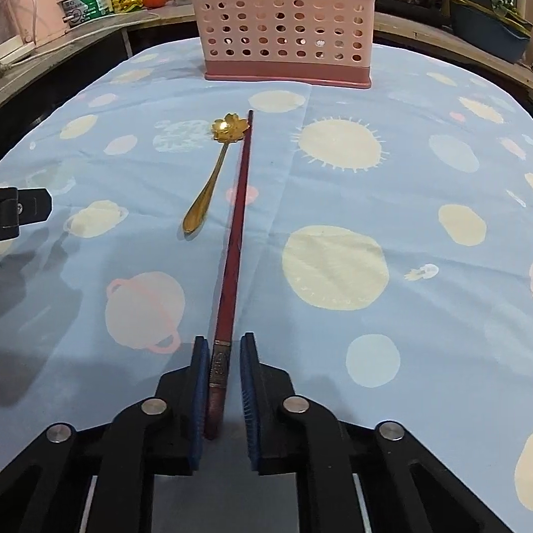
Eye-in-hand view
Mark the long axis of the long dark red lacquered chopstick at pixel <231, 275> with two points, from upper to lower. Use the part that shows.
<250, 110> and <210, 439>
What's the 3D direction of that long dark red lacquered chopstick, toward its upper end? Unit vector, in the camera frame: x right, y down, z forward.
(0.04, -0.81, 0.58)
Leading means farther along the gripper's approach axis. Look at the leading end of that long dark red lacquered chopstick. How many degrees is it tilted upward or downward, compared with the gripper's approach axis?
Up by 41°
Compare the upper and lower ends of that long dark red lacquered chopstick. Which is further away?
Upper
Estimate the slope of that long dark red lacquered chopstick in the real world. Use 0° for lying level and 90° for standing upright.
1°
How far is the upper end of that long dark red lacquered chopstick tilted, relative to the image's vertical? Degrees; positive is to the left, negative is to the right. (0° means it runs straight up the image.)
-7
